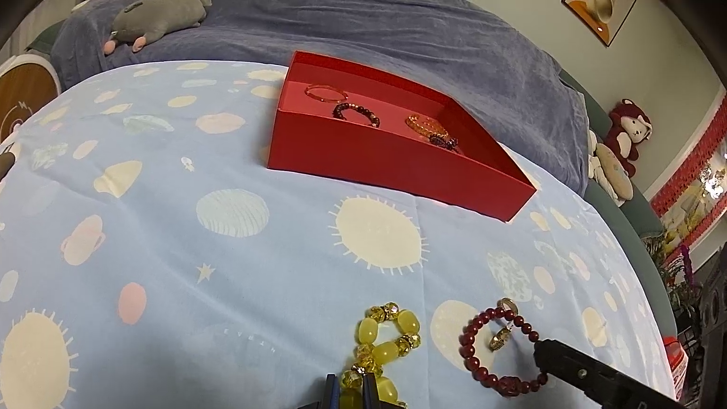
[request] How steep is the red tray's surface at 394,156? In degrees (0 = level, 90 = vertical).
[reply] 89 deg
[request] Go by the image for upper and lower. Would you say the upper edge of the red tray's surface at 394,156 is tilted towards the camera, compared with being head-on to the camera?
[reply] Yes
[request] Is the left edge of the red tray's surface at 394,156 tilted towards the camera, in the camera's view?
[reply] Yes
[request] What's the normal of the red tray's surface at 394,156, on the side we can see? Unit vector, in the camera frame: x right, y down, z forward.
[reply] [0.14, 0.67, -0.73]
